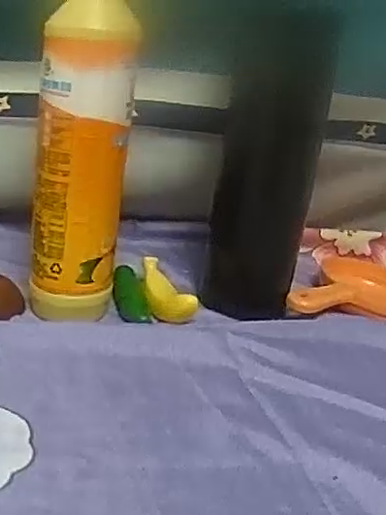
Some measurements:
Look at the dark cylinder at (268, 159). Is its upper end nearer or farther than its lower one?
Nearer.
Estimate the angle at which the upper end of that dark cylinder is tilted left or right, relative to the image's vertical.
Right by 9 degrees.
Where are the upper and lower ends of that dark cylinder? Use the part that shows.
(292, 4) and (240, 318)
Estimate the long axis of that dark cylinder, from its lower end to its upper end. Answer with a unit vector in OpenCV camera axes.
[0.13, -0.93, -0.35]
